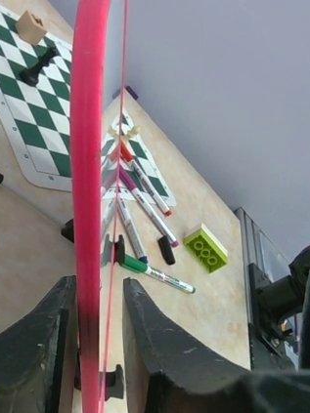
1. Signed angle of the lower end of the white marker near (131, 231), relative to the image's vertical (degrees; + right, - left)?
22
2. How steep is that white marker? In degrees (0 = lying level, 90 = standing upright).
1°
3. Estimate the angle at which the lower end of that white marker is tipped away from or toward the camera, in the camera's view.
toward the camera by 23°
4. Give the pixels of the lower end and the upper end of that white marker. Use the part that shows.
(144, 263) and (118, 199)
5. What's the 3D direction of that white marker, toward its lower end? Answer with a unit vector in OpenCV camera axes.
x=0.37, y=0.83, z=-0.41
